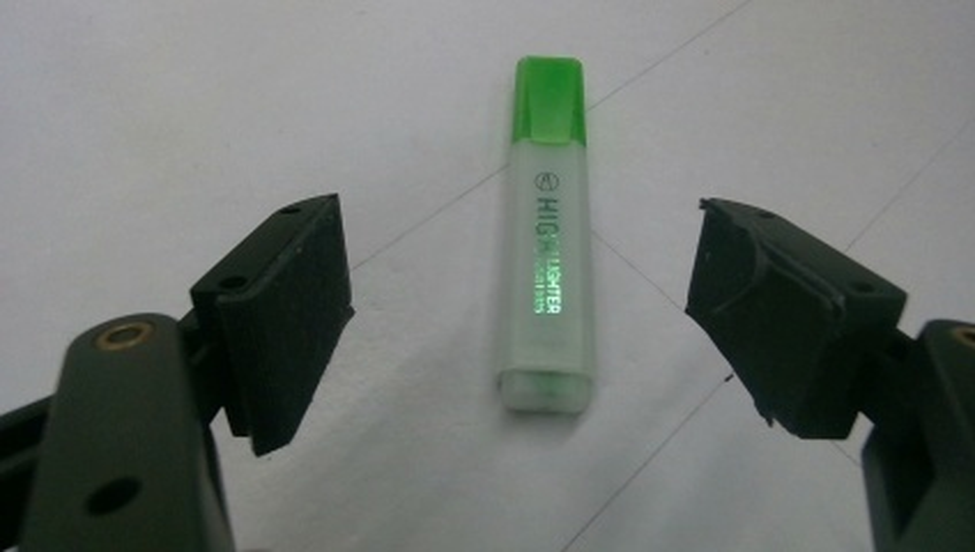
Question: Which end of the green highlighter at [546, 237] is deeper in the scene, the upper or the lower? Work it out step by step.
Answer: Ends: upper [546, 55]; lower [545, 411]
Axis, lower to upper (right, down, forward): (0.05, -0.89, 0.45)
Result: Upper.

